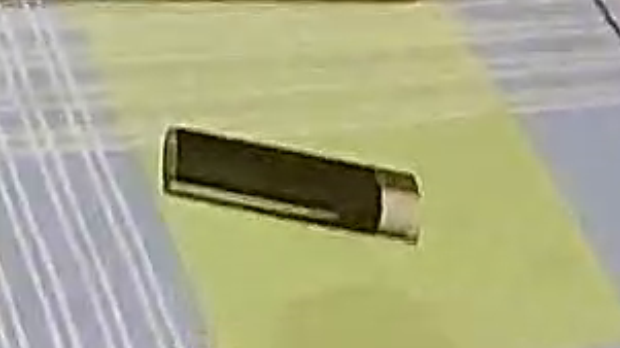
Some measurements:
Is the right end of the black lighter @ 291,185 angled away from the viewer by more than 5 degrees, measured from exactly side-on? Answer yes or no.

yes

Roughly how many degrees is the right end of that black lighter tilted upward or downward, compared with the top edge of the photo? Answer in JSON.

{"direction": "down", "degrees": 13}

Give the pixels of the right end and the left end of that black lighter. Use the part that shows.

422,214 and 159,155

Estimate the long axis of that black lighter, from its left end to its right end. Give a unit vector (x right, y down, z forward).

x=0.94, y=0.21, z=0.26

